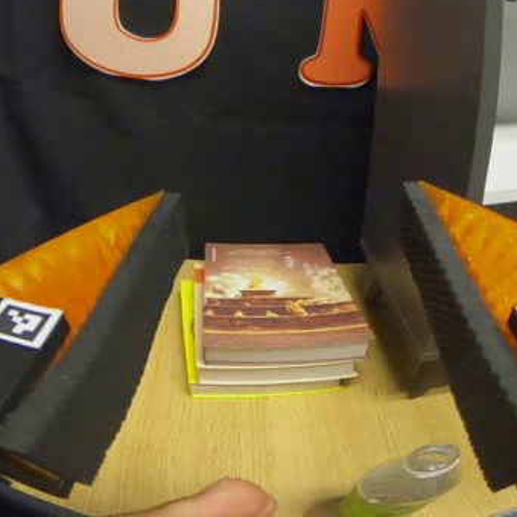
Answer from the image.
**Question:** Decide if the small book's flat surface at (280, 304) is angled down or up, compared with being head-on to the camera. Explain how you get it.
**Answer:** Normal (right, down, forward): x=0.07, y=-0.83, z=-0.55
Result: Up

